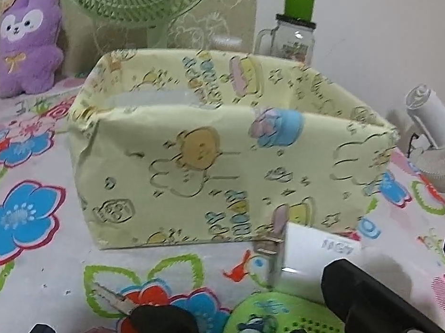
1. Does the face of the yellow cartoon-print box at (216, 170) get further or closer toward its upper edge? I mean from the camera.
Closer.
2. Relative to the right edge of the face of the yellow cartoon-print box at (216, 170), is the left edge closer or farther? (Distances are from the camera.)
Closer.
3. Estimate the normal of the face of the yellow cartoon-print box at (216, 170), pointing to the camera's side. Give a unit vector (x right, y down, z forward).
x=0.21, y=0.59, z=-0.78
